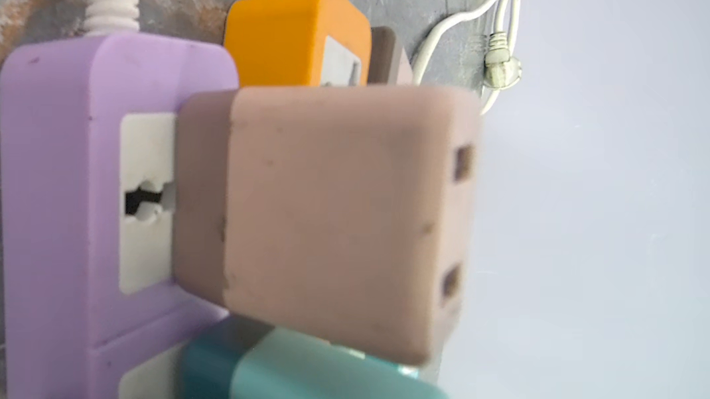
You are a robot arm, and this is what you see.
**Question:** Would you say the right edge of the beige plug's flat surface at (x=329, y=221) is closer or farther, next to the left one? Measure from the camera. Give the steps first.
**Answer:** Normal (right, down, forward): [-0.20, 0.12, -0.97]
Result: Closer.

